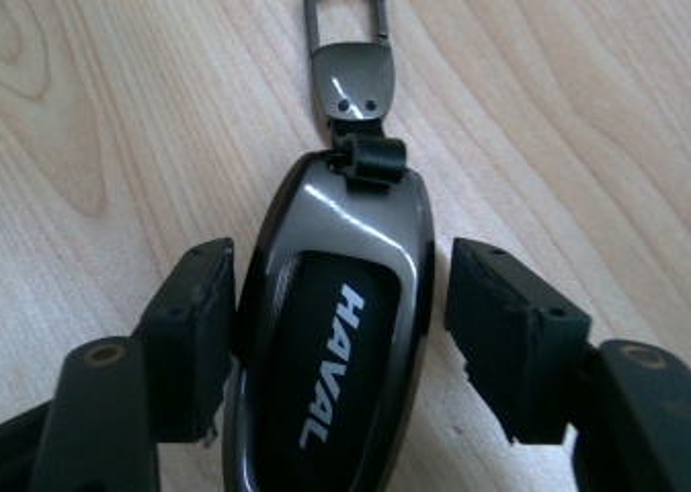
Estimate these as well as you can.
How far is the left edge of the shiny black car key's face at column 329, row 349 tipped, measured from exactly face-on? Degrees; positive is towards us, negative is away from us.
-3
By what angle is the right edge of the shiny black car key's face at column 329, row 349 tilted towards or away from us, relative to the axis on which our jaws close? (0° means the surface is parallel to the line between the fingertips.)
towards by 6°
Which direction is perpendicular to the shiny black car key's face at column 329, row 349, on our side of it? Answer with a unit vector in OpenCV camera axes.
[-0.01, -0.02, -1.00]
